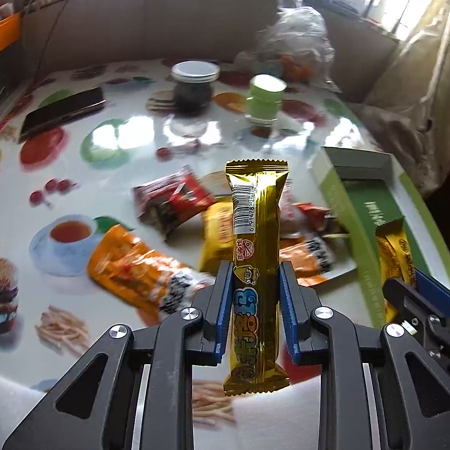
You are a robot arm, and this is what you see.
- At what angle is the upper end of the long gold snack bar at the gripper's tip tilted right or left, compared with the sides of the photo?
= 0 degrees
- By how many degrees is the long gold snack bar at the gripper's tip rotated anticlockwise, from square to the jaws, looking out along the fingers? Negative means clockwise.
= 0
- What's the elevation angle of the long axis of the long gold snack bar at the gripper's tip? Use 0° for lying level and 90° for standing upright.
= 20 degrees
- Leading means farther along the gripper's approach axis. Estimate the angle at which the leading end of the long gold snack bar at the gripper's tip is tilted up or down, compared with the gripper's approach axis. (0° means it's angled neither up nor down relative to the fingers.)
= up by 59 degrees
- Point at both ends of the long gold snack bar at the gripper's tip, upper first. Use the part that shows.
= x=255, y=158 and x=253, y=396
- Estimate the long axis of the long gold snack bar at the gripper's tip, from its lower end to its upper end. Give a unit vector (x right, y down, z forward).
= (0.04, -0.98, 0.20)
